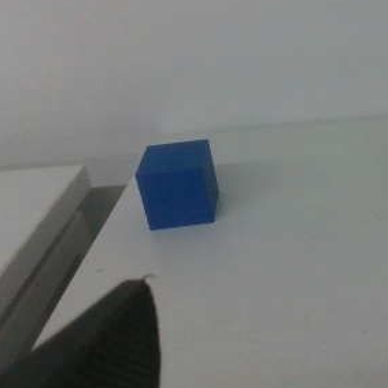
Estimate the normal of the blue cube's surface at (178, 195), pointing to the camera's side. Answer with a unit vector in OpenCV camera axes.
x=-0.06, y=0.55, z=-0.83
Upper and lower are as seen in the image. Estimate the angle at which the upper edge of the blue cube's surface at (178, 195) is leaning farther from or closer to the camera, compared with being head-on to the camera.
34 degrees closer to the camera
